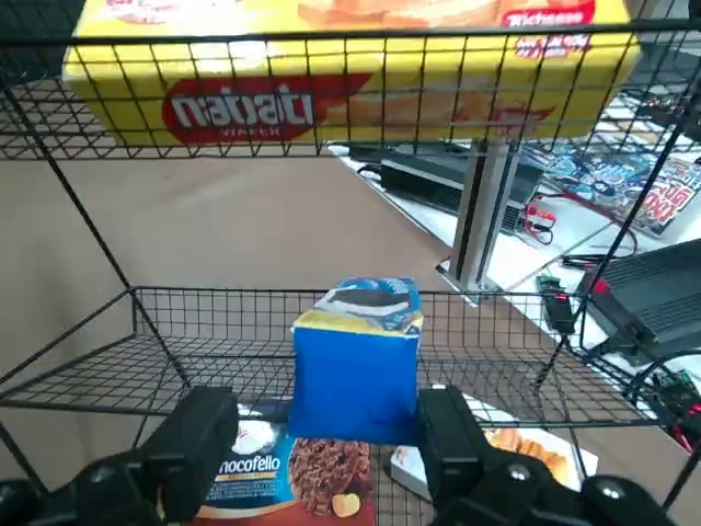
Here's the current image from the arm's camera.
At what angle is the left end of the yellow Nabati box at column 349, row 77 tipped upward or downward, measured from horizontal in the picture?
2° downward
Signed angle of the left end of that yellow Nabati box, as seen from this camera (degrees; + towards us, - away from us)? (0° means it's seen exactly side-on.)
-6
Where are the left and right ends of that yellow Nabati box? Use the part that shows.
column 66, row 87 and column 634, row 70
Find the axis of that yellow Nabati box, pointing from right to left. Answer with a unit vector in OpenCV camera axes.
(-1.00, 0.00, 0.08)
